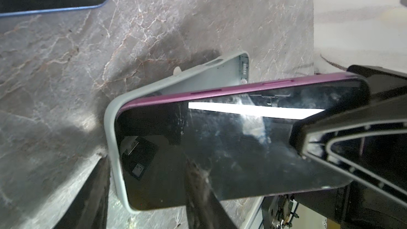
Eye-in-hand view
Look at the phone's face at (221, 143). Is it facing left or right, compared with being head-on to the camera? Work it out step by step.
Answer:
Normal (right, down, forward): x=0.29, y=0.43, z=-0.86
Result: right
